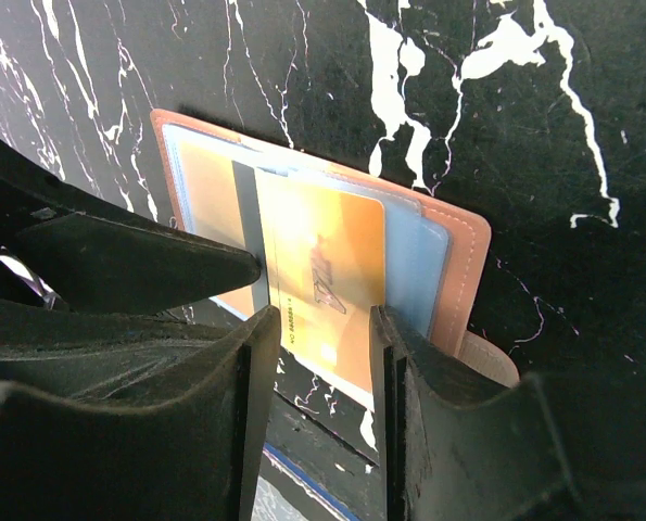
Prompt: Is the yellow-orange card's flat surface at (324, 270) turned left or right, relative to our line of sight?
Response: left

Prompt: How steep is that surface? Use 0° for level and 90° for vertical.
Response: 3 deg

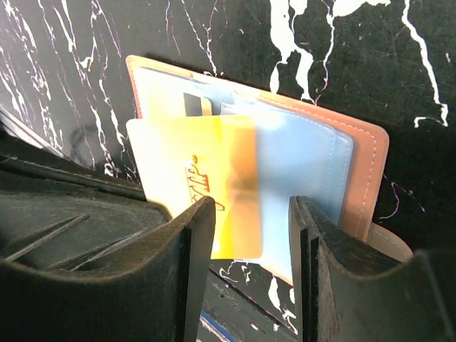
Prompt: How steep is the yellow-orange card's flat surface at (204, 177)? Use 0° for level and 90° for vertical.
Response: 43 deg

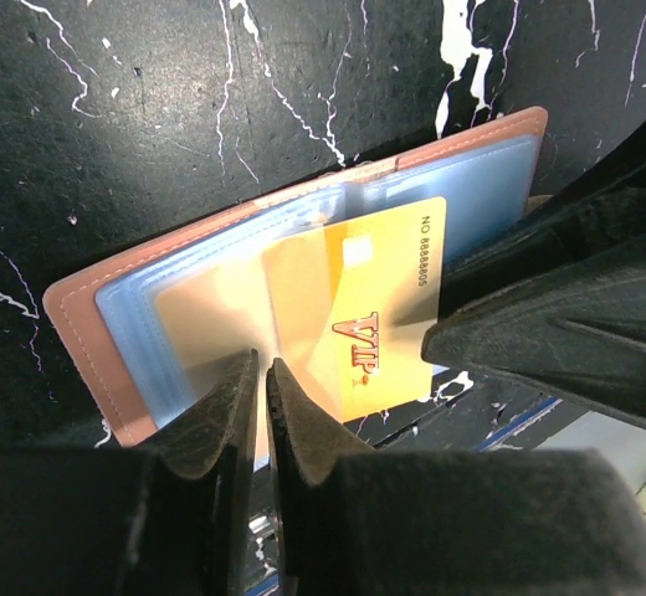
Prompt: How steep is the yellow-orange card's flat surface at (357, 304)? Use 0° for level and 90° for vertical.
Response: 11 deg

